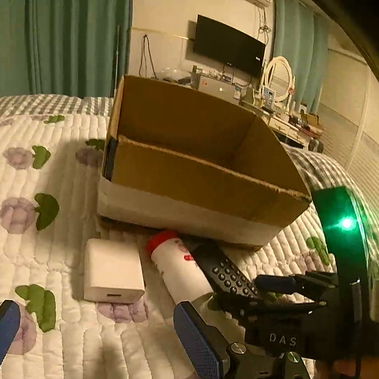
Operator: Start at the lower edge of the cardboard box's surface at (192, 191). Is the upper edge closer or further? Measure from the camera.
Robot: closer
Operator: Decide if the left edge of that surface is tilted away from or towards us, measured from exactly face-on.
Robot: towards us
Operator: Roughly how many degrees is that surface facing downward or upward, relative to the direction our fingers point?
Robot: downward by 43 deg
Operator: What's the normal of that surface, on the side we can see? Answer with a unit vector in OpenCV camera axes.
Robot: [0.12, 0.68, -0.72]
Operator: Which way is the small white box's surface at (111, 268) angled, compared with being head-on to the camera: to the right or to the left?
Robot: to the right
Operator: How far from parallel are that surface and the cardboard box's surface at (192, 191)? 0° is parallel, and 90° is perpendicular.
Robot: 82 deg
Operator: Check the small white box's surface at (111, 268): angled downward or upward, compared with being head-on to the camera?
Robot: upward
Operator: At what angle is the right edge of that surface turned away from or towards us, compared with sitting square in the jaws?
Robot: away from us by 9 deg
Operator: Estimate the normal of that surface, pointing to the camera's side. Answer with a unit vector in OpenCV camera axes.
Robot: [0.43, -0.78, -0.46]
